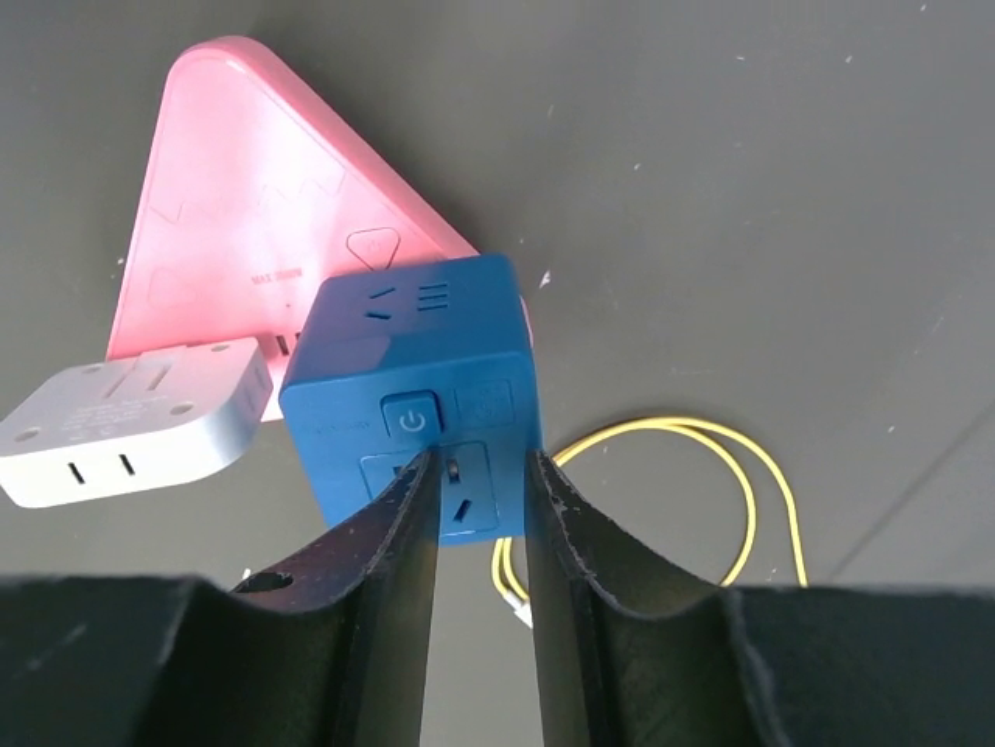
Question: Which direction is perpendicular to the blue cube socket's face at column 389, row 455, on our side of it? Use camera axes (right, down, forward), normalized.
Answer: x=0.06, y=0.49, z=-0.87

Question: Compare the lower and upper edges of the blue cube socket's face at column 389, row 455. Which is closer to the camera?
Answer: The upper edge.

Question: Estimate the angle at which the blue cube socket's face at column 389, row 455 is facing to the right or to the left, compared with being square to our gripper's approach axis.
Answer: To the right by 3°.

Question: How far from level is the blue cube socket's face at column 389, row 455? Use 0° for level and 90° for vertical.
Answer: 9°.

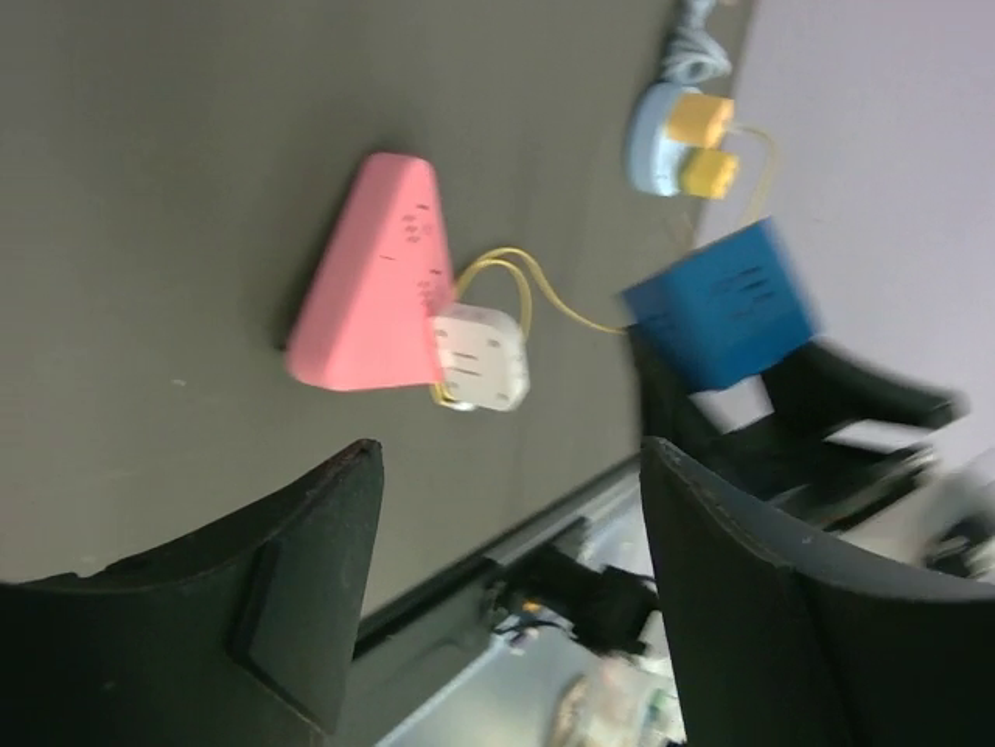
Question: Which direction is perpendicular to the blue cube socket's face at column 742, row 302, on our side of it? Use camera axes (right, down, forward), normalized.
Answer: x=0.17, y=0.03, z=-0.99

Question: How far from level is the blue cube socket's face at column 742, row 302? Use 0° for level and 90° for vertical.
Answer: 47°.

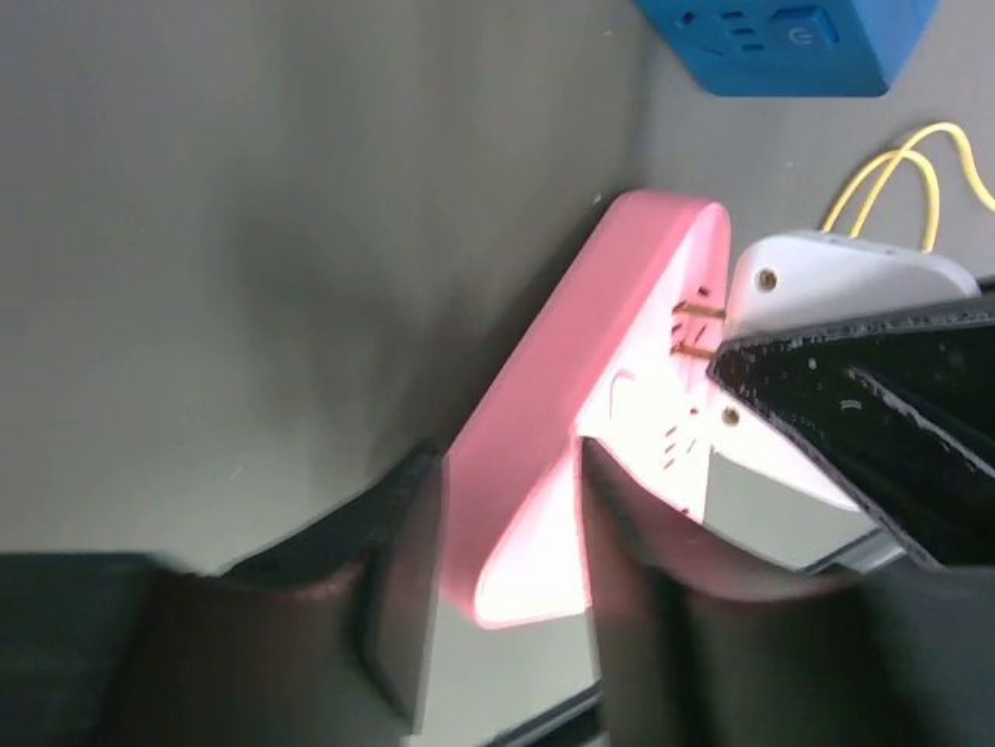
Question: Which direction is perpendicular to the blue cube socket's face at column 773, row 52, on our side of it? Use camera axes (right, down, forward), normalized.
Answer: x=-0.47, y=0.88, z=0.08

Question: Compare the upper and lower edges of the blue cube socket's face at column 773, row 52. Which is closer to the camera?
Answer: The upper edge.

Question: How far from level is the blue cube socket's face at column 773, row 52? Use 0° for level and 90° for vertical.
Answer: 89°.

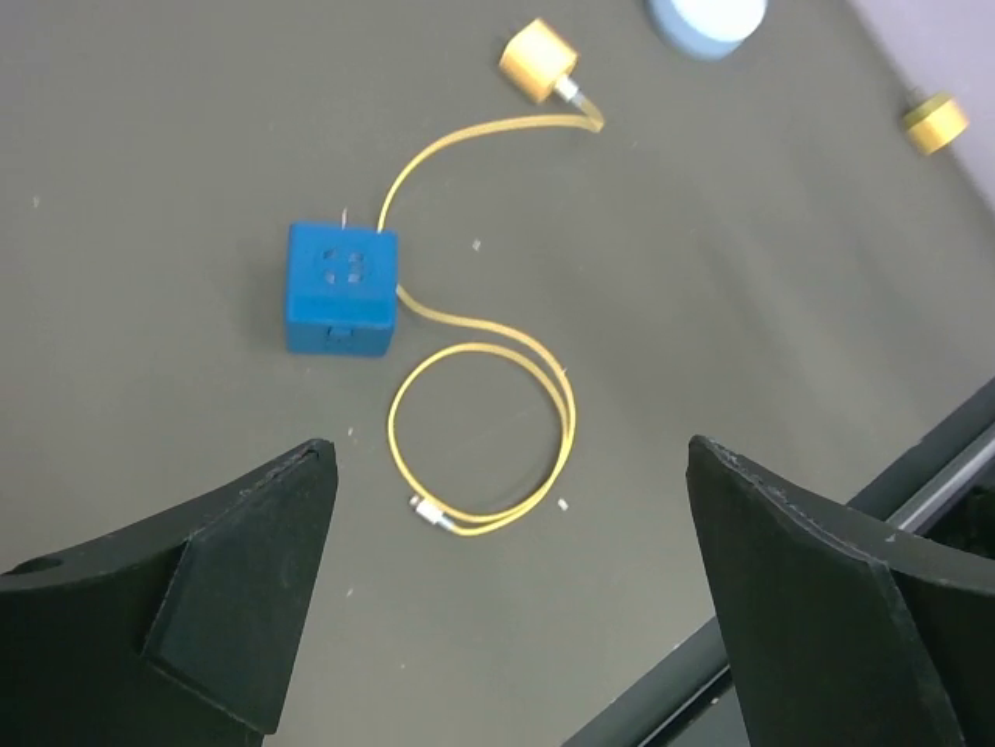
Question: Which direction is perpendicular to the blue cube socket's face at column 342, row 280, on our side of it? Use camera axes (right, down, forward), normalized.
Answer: x=0.27, y=-0.26, z=-0.93

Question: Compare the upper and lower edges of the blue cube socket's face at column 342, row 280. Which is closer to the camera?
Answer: The lower edge.

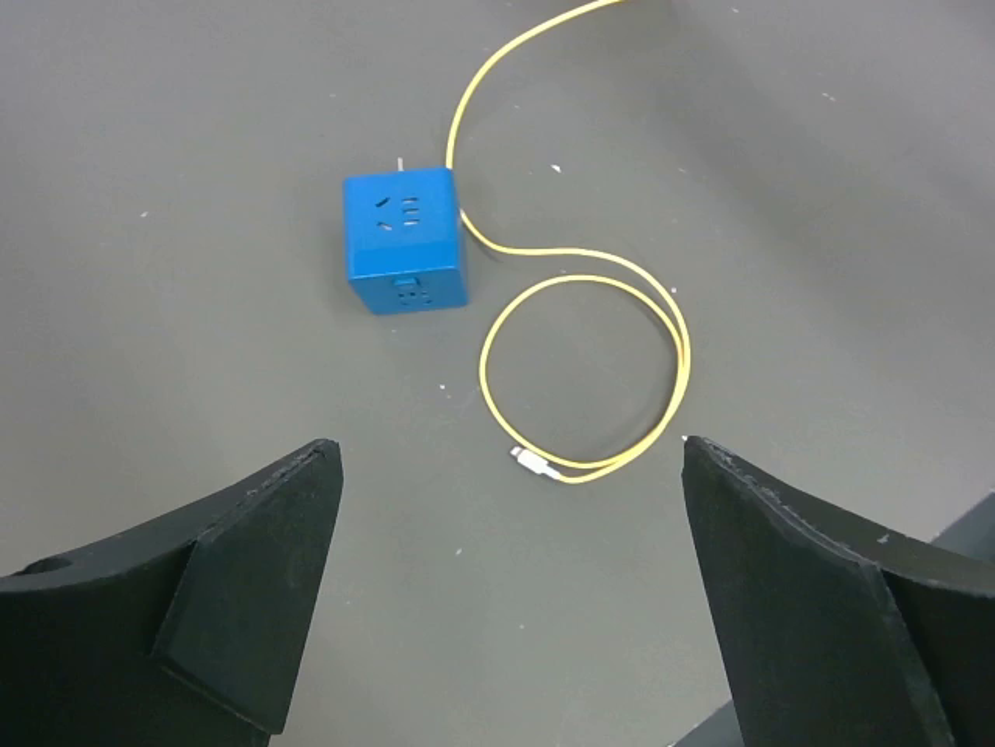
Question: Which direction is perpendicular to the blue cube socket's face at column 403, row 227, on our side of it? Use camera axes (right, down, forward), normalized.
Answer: x=-0.06, y=-0.22, z=-0.97

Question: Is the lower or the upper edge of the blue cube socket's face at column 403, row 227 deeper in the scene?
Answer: The upper edge.

